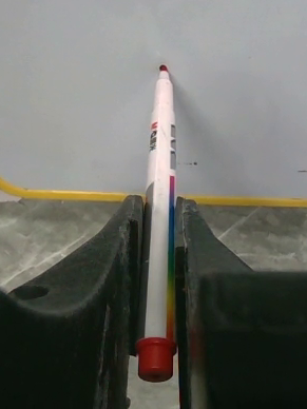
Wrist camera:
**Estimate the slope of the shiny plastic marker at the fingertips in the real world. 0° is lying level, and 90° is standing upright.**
37 degrees

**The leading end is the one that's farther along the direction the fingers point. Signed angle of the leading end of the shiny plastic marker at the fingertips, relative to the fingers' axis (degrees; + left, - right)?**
1

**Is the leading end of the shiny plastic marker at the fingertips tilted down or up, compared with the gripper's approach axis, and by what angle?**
Down by 10 degrees

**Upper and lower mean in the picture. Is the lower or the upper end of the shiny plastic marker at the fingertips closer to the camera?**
The lower end

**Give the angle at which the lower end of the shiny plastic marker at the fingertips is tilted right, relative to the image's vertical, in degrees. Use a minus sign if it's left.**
-2

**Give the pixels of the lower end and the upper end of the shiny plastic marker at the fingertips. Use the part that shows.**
(155, 381) and (164, 65)

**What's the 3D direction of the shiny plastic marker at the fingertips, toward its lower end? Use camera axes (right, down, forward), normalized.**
(-0.03, 0.73, -0.69)

